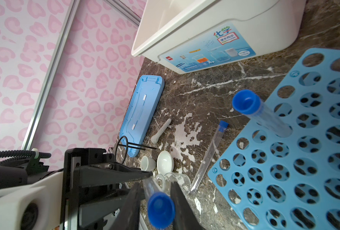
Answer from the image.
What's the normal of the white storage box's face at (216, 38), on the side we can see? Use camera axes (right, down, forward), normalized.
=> x=-0.22, y=0.97, z=-0.06
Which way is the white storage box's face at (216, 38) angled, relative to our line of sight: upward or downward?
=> Down
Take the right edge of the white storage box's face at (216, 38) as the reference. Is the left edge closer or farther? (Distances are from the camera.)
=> Farther
